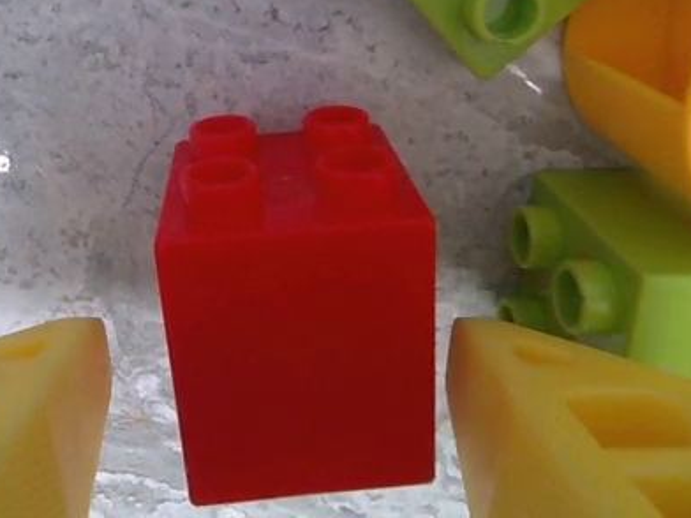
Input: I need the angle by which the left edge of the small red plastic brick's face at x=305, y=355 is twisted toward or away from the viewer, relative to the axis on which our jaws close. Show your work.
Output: Normal (right, down, forward): x=0.14, y=0.50, z=-0.85
Line between the fingertips: x=1.00, y=-0.01, z=0.09
Result: 3 deg toward the viewer
